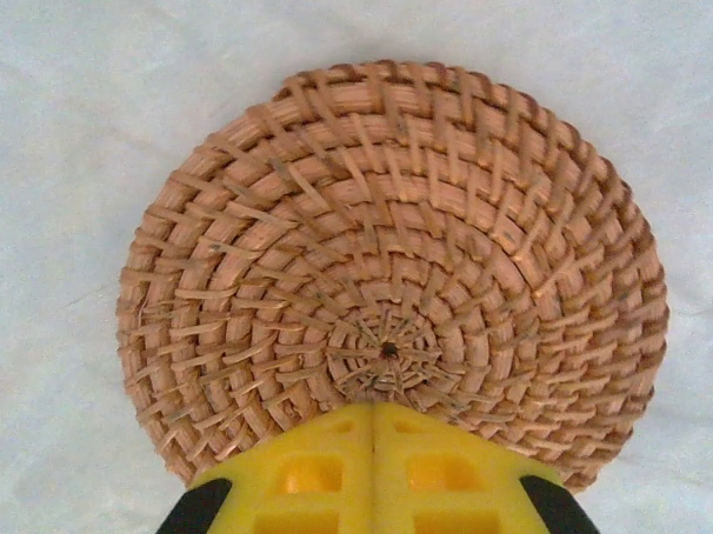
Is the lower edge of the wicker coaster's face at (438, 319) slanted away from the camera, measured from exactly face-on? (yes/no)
Yes.
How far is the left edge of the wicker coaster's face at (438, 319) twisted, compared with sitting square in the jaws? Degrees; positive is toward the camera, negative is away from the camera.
0
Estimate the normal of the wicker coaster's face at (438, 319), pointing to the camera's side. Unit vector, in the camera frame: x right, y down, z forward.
x=-0.02, y=0.32, z=-0.95
